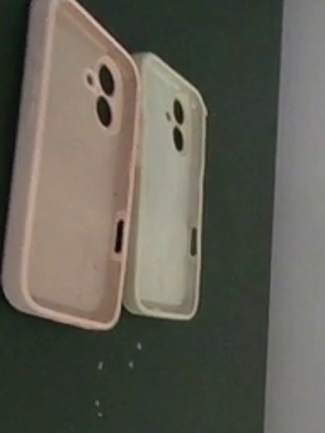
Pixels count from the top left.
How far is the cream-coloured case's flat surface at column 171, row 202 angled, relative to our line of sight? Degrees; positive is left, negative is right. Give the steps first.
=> Normal (right, down, forward): (0.87, -0.04, -0.50)
Result: -61
